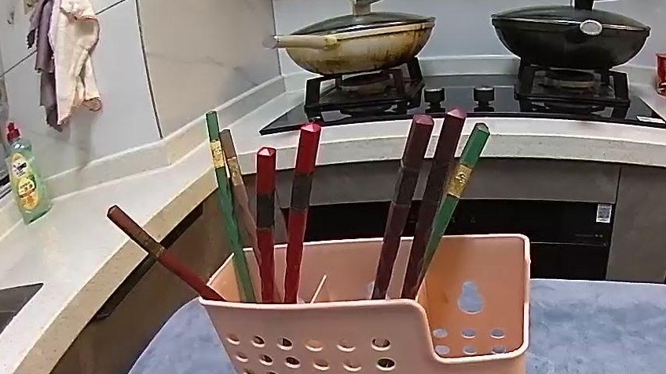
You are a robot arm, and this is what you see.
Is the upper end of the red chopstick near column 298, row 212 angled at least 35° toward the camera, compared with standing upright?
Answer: nope
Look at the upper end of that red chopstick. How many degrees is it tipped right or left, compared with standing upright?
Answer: 17° right
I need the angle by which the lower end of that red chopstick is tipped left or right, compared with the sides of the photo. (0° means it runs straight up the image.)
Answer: 7° left
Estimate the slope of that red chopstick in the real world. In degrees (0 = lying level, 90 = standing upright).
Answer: 68°
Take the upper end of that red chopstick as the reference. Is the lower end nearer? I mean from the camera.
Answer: nope
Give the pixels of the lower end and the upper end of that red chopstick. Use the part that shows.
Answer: column 290, row 303 and column 311, row 122
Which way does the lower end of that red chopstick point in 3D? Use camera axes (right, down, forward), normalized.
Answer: [-0.13, 0.85, 0.52]
